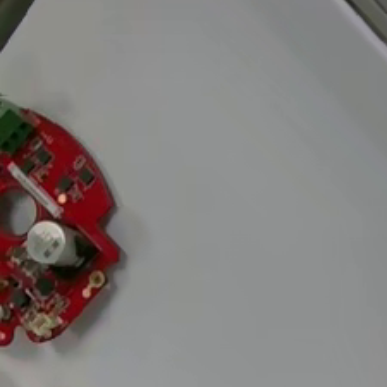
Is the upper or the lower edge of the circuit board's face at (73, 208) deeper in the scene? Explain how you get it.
Normal (right, down, forward): [-0.35, -0.23, -0.91]
Result: Upper
